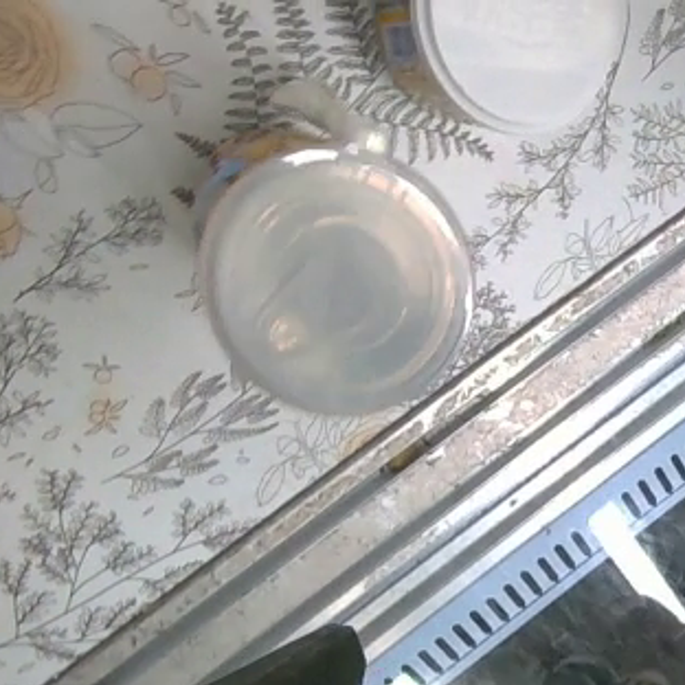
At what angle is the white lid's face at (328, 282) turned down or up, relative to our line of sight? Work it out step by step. Normal (right, down, forward): x=0.13, y=0.23, z=-0.96
Result: down by 10 degrees
